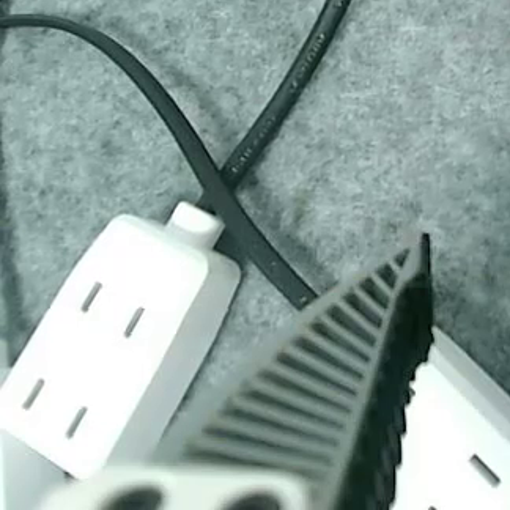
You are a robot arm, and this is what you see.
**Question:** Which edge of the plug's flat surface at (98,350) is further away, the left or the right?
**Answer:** left

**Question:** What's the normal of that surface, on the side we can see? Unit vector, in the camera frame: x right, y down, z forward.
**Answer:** x=-0.39, y=-0.16, z=-0.91

